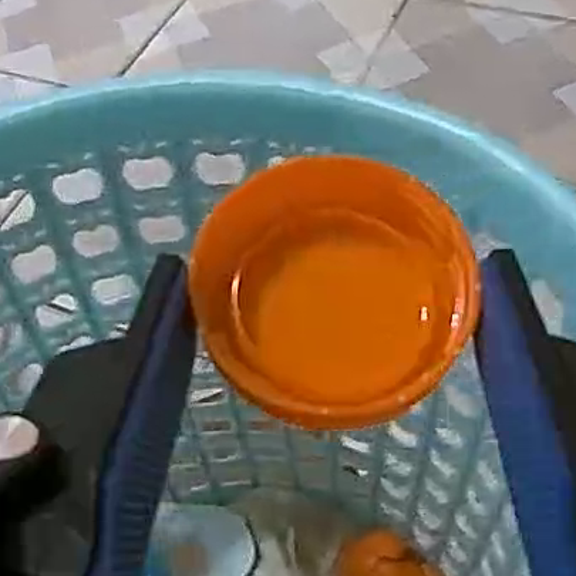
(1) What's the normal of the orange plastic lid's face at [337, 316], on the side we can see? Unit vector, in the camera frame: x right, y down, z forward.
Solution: (-0.04, -0.32, -0.95)
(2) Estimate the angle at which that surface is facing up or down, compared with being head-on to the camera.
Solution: 17° up.
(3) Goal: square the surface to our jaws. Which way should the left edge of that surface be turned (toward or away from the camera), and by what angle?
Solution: 0°.
